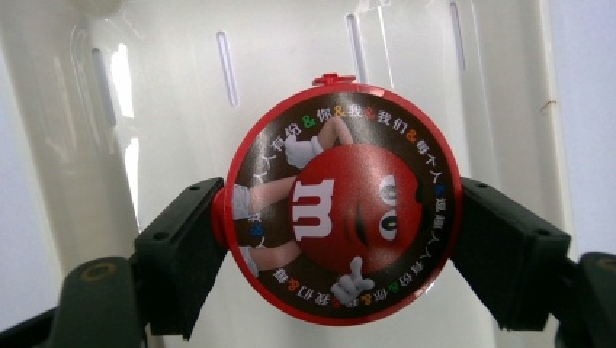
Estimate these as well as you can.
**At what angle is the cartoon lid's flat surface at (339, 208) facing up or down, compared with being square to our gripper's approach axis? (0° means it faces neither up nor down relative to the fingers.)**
14° up

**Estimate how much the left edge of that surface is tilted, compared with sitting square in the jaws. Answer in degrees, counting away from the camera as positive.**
-3

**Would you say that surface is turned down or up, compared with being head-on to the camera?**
down

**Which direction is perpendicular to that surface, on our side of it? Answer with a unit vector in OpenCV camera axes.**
x=0.07, y=0.07, z=-1.00

